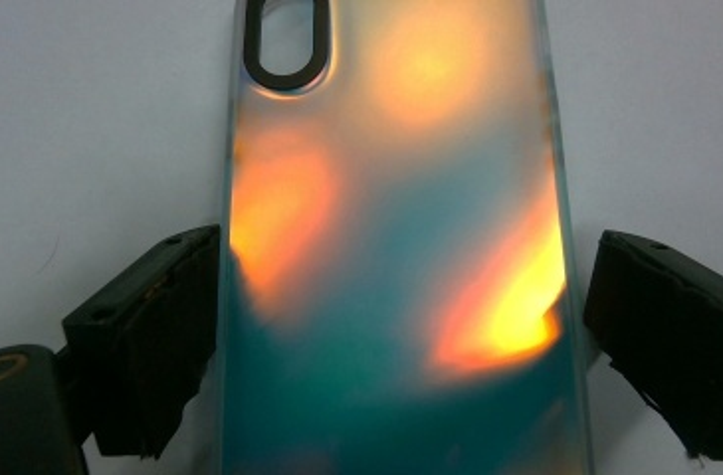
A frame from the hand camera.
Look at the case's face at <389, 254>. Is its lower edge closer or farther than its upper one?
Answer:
Closer
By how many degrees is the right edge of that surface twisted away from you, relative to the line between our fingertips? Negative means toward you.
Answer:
0
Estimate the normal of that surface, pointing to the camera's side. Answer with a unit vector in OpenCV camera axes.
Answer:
x=-0.02, y=-0.19, z=-0.98
